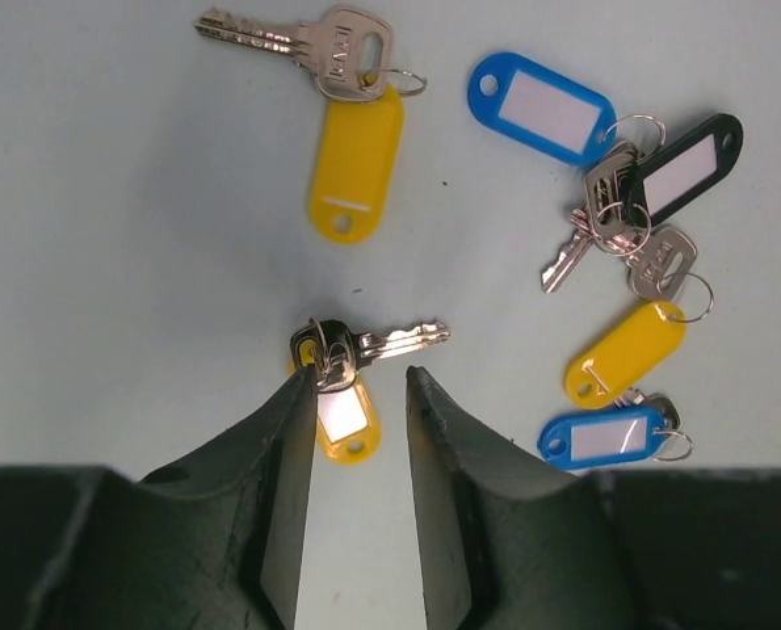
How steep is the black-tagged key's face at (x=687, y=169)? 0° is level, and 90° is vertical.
9°.
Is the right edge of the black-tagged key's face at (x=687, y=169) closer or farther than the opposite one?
Farther.
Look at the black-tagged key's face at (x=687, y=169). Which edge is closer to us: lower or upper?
The upper edge.
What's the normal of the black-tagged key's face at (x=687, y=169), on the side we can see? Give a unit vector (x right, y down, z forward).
[0.34, 0.32, -0.89]
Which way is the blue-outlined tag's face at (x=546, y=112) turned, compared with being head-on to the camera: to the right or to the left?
To the right.
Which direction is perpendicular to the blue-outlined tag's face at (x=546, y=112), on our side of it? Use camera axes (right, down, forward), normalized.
[0.15, 0.26, -0.95]
